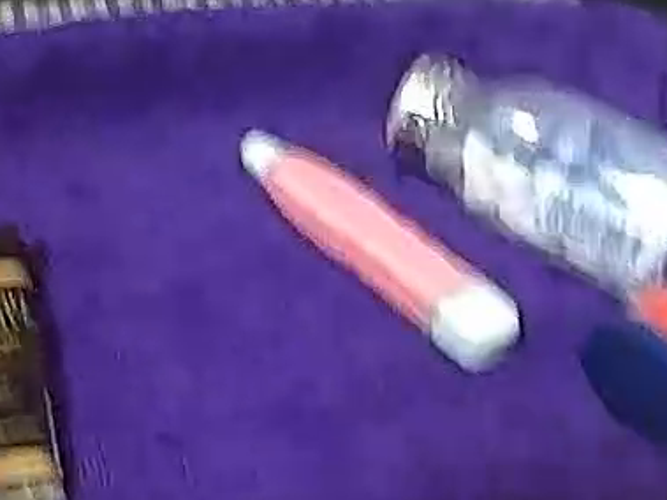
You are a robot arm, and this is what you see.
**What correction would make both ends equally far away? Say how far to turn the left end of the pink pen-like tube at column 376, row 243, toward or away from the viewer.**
turn it 31° toward the viewer

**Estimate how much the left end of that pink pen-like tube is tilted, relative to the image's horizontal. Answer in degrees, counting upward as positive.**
38

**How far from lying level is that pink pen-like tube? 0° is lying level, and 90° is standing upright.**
2°

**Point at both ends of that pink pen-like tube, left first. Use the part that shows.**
column 240, row 142 and column 509, row 348

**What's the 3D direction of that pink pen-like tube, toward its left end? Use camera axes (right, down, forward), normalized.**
(-0.66, -0.53, 0.53)

